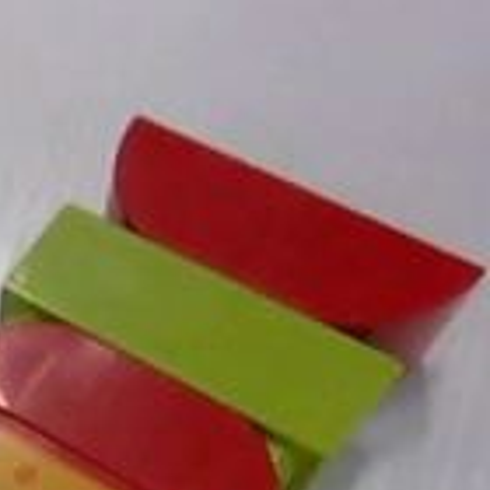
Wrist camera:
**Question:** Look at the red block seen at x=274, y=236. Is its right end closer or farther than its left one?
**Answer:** Closer

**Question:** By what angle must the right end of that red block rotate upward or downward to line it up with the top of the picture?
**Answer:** Turn it 26° upward

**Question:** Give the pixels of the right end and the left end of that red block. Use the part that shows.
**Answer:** x=452, y=320 and x=110, y=157

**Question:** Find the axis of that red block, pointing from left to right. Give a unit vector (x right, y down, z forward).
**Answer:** [0.84, 0.51, -0.15]

